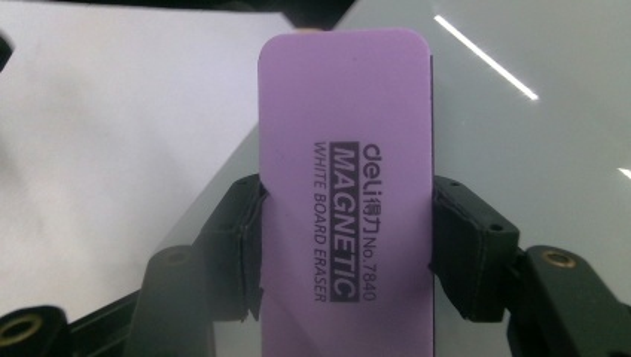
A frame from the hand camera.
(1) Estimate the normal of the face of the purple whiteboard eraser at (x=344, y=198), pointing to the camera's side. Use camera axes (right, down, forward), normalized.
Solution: x=-0.10, y=-0.07, z=-0.99
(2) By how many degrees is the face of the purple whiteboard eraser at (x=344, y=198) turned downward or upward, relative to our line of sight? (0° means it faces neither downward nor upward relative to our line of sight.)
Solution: 0°.
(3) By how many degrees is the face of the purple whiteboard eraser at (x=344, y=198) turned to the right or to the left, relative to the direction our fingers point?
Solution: 7° left.
